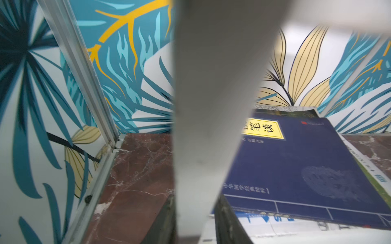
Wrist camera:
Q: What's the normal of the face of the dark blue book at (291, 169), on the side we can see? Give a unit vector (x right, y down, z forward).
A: [0.09, -0.68, -0.73]
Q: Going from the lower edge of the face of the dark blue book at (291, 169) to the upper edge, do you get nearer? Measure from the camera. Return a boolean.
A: False
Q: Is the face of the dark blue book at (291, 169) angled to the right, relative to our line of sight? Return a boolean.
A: True
